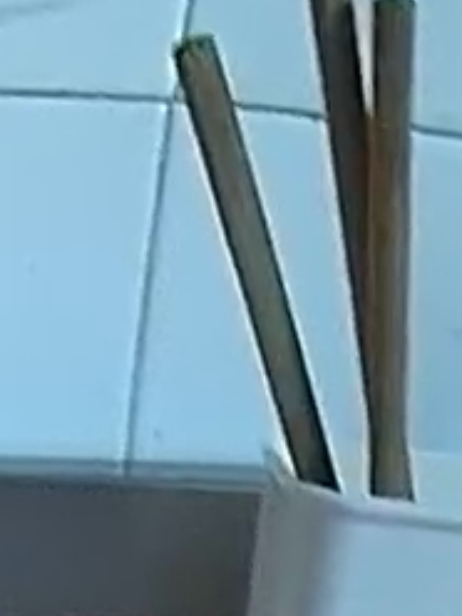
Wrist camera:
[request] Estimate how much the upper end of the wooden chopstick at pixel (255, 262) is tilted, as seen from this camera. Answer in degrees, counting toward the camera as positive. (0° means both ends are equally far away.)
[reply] 21
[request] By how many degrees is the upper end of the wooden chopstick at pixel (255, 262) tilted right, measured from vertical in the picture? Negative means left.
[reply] -16
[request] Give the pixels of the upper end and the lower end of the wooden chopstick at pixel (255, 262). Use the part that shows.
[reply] (189, 36) and (319, 491)
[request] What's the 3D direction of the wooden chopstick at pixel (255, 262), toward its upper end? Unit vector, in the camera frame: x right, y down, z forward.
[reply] (-0.26, -0.89, -0.37)
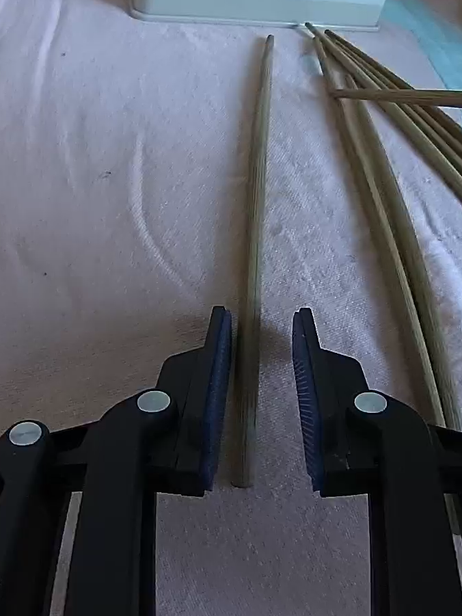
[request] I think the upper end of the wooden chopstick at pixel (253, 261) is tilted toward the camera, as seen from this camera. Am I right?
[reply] no
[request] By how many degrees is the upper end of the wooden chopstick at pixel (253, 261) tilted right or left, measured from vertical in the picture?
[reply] 3 degrees right
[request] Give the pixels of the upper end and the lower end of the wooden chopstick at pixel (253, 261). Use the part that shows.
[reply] (266, 34) and (241, 487)
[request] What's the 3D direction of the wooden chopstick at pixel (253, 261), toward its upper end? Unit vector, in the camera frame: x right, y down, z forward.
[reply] (0.07, -0.90, 0.43)
